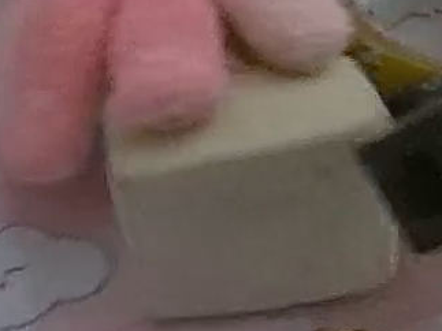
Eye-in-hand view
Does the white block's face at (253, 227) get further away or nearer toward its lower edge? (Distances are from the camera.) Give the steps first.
Normal (right, down, forward): (0.04, 0.53, -0.85)
Result: Further away
